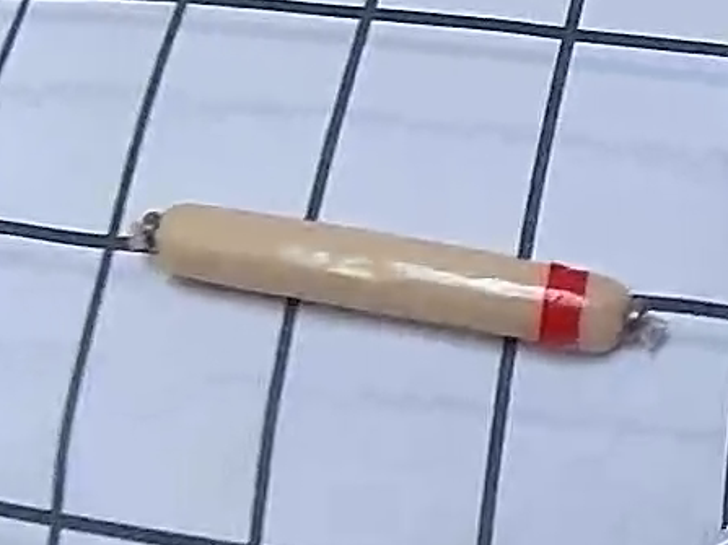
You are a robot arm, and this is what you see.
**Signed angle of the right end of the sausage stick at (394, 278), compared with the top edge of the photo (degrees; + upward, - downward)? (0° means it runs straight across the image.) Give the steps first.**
Ends: right (658, 322); left (135, 233)
Result: -10

